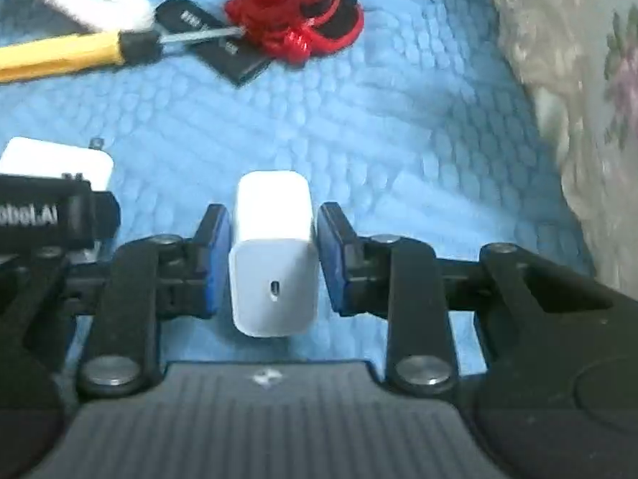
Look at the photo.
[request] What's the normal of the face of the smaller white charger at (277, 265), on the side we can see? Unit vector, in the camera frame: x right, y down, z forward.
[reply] (0.16, 0.44, -0.88)
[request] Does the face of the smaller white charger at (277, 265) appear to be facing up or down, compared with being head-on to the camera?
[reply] Down.
